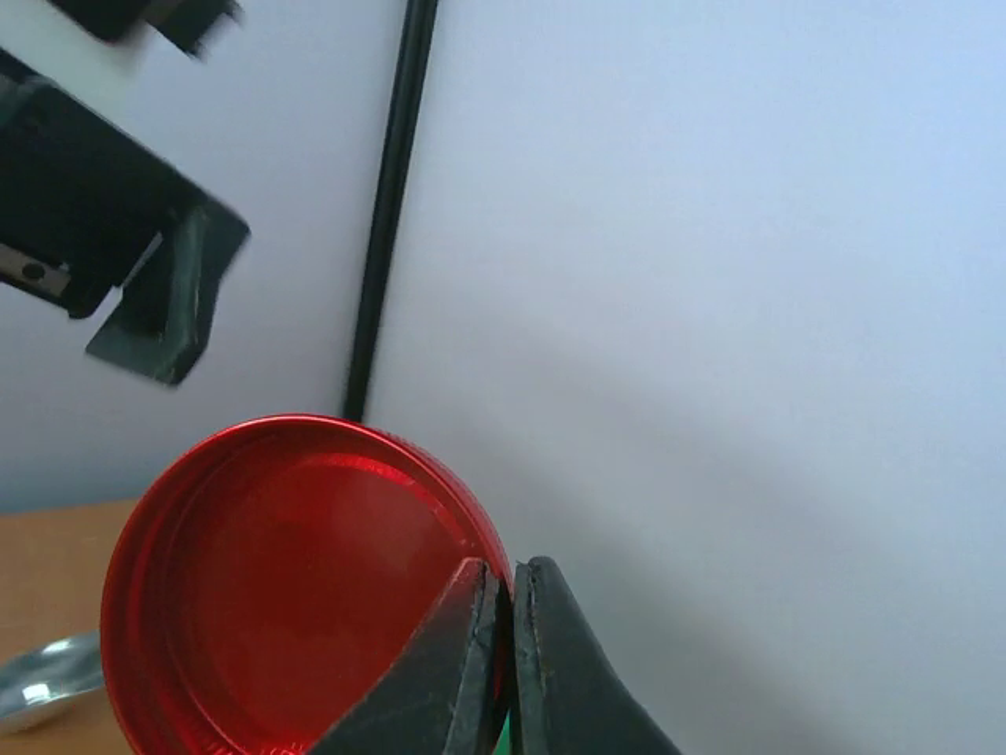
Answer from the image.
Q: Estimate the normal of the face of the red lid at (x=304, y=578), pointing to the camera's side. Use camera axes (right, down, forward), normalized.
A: x=-0.07, y=0.07, z=-1.00
